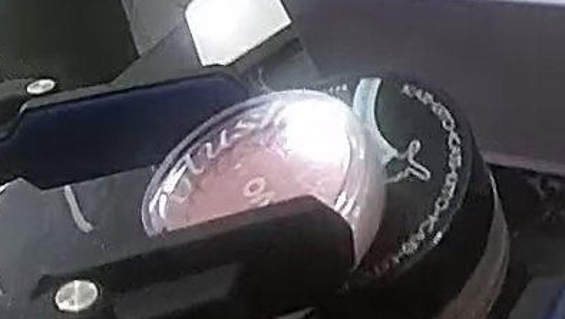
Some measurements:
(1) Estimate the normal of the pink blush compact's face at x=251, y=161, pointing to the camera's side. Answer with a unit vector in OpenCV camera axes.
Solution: [-0.52, -0.58, -0.62]
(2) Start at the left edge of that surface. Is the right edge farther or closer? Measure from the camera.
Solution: Closer.
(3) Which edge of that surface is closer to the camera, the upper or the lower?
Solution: Lower.
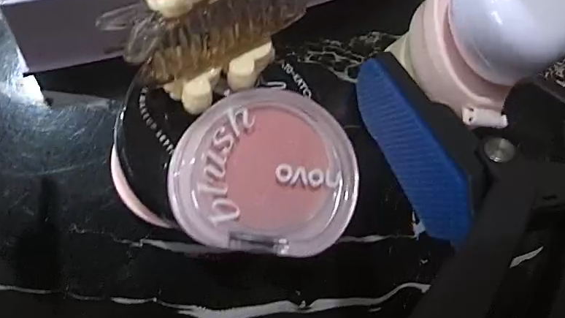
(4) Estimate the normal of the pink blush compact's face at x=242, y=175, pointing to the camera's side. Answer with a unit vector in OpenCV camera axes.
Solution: [0.43, -0.13, -0.89]
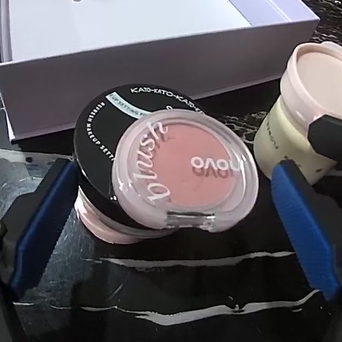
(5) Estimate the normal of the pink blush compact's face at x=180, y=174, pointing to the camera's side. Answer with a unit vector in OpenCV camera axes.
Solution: [0.28, -0.41, -0.87]
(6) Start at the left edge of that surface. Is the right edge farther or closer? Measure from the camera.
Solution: Farther.
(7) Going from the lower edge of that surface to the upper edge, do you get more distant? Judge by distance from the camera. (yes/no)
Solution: Yes.
